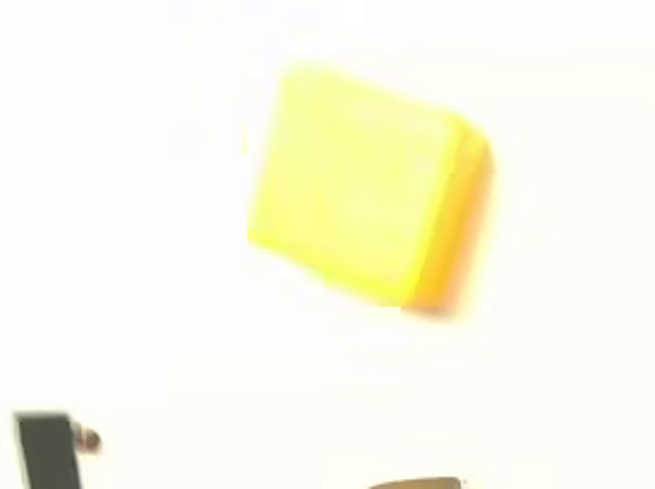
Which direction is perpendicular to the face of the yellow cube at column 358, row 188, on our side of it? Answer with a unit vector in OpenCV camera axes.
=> [-0.33, -0.05, -0.94]
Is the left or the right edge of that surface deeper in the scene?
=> the left edge
